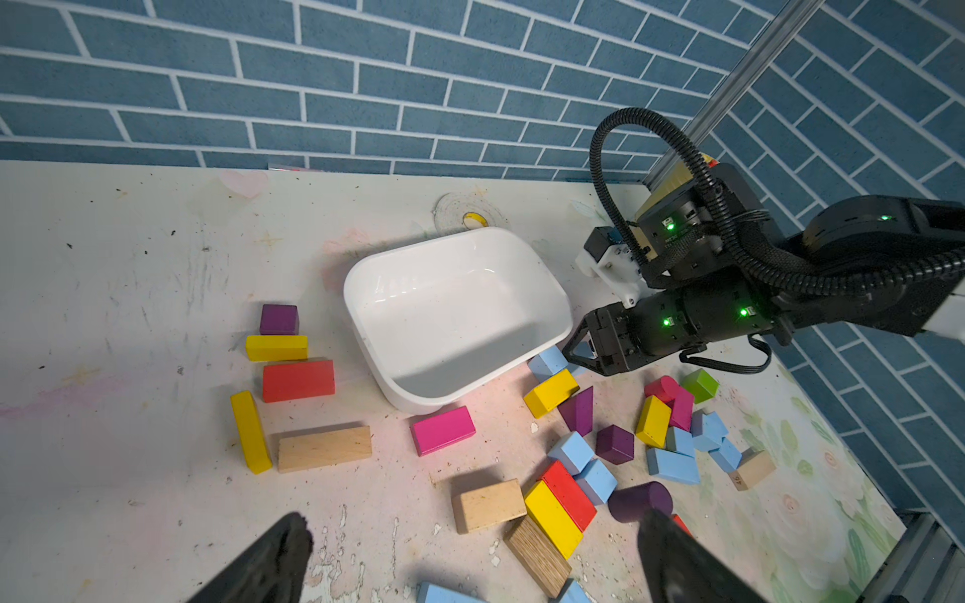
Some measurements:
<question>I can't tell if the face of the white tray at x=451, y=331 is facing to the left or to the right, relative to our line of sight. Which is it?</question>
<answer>right</answer>
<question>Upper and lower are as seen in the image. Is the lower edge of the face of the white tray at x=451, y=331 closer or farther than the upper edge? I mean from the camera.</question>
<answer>closer</answer>
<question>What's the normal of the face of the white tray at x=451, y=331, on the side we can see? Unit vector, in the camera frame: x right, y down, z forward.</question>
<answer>x=0.35, y=-0.55, z=-0.75</answer>
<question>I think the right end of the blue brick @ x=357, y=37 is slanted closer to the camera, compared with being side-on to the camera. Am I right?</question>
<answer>nope</answer>
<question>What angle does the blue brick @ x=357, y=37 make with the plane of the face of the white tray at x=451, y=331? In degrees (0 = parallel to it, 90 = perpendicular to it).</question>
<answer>1°</answer>
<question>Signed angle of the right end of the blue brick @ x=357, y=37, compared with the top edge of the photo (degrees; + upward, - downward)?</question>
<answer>-11</answer>
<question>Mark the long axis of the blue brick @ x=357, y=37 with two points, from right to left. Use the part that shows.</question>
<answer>x=408, y=47 and x=300, y=26</answer>
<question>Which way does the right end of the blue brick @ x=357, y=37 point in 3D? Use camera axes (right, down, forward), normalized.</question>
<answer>x=0.86, y=-0.14, z=0.49</answer>
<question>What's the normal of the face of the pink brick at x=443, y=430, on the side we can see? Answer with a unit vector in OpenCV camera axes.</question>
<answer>x=0.32, y=-0.54, z=-0.78</answer>
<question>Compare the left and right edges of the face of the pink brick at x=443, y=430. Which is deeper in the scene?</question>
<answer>right</answer>
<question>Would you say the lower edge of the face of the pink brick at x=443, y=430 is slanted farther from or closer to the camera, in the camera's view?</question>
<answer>closer</answer>
